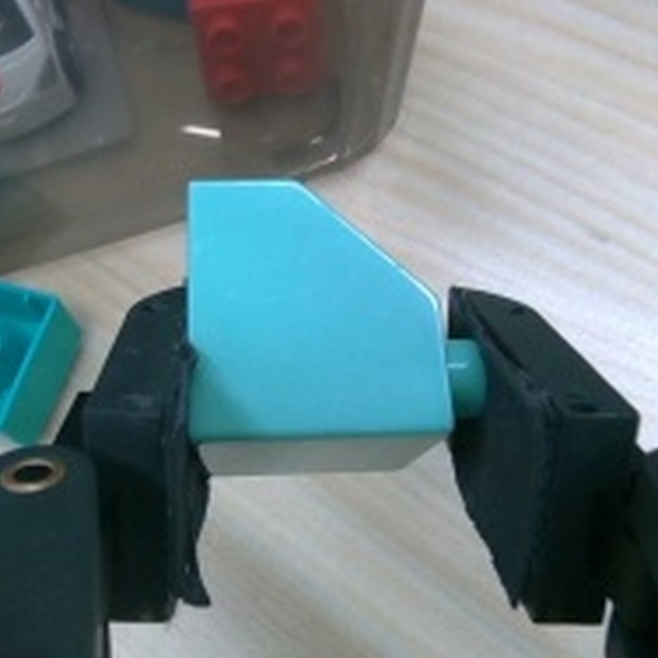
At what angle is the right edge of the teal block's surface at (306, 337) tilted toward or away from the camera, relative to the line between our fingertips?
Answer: 0 degrees
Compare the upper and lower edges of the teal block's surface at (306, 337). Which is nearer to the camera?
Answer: Lower
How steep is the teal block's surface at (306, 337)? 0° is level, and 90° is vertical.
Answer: 7 degrees
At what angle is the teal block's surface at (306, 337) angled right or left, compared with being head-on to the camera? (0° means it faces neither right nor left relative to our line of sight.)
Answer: Right by 4 degrees
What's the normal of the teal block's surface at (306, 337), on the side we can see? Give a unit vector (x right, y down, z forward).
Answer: [0.09, -0.36, -0.93]
